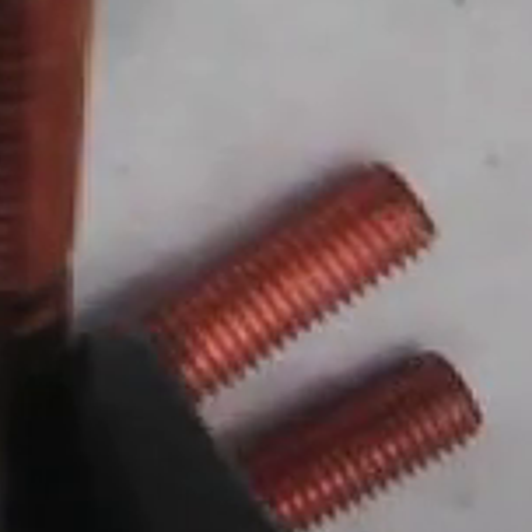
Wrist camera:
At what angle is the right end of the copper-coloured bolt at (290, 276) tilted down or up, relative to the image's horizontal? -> 37 deg up
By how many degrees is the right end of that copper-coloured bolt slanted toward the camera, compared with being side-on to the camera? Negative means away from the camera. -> 0
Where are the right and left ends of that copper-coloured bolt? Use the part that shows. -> (410, 187) and (170, 366)
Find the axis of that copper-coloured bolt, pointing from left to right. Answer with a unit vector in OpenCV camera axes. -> [0.80, -0.60, -0.01]
